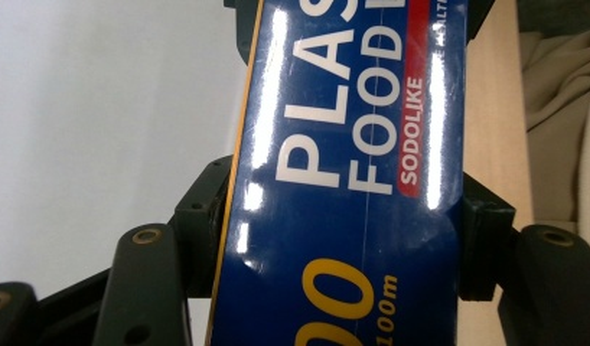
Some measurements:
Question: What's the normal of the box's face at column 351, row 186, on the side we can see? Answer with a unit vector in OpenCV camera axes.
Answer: [-0.09, -0.14, -0.99]

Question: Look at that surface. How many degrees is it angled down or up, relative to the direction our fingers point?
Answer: 25 degrees up

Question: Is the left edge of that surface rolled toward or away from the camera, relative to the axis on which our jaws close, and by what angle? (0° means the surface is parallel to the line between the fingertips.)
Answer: 5 degrees away from the camera

